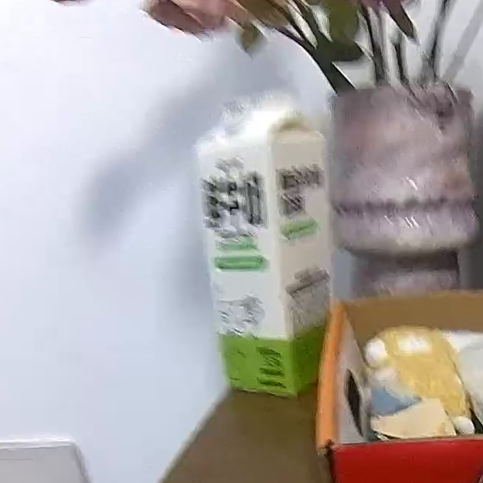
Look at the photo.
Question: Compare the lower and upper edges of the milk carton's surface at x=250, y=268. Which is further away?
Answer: the lower edge

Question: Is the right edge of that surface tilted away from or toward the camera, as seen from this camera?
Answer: toward the camera

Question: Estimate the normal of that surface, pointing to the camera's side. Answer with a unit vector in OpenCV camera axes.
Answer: x=-0.63, y=0.19, z=-0.75

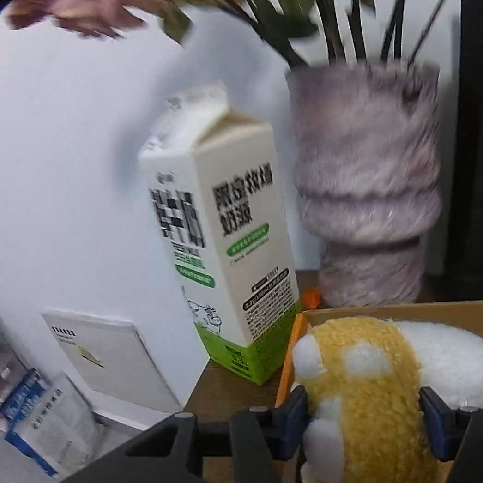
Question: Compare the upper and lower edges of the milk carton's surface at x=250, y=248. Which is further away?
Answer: the lower edge

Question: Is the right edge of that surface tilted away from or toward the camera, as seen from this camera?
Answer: away from the camera

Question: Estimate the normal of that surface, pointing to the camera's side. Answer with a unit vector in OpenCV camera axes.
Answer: x=0.67, y=0.17, z=-0.72

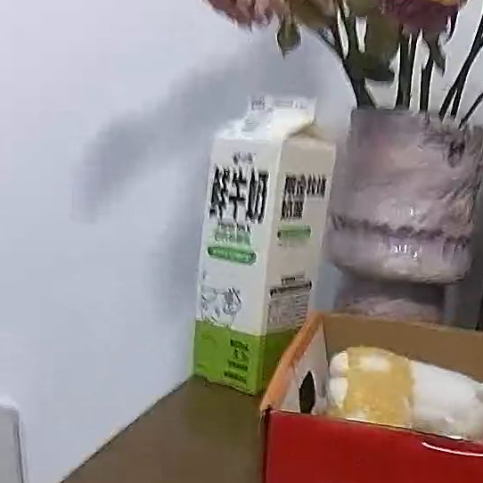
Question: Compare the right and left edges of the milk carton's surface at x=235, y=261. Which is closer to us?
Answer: the right edge

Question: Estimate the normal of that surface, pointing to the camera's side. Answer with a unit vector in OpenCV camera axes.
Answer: x=-0.65, y=0.04, z=-0.75

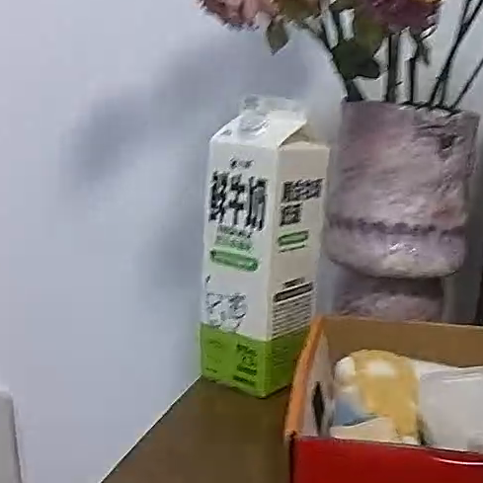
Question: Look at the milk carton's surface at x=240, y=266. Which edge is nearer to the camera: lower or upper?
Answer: the upper edge

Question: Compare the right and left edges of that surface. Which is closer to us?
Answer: the right edge

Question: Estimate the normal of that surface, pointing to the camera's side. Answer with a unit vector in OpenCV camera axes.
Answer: x=-0.62, y=0.12, z=-0.77

